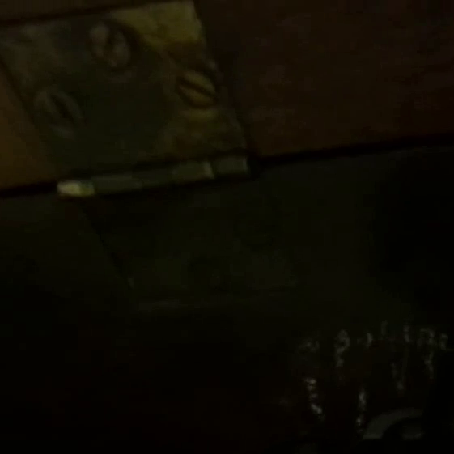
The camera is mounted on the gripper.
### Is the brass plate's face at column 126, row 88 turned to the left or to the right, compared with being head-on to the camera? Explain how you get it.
Normal (right, down, forward): [-0.36, 0.44, -0.82]
Result: left

